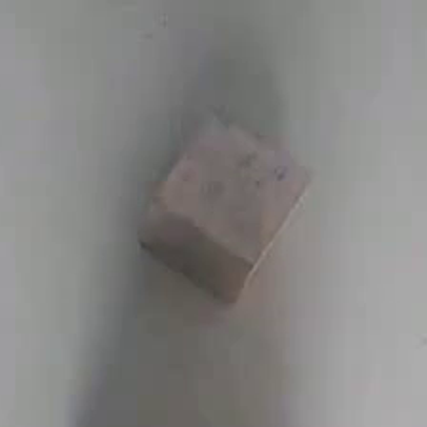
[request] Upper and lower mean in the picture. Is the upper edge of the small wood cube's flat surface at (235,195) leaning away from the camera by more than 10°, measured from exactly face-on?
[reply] Yes.
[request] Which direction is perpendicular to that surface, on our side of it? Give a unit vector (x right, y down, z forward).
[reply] x=0.13, y=-0.39, z=-0.91
